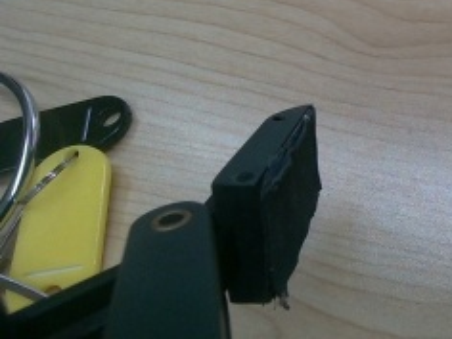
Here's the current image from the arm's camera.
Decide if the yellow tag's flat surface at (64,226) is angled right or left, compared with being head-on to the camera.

Left.

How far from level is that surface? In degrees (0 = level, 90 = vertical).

6°.

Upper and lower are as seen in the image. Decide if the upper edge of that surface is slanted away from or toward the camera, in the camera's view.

Away from the camera.

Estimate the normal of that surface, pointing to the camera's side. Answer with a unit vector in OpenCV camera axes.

x=-0.31, y=-0.34, z=-0.89

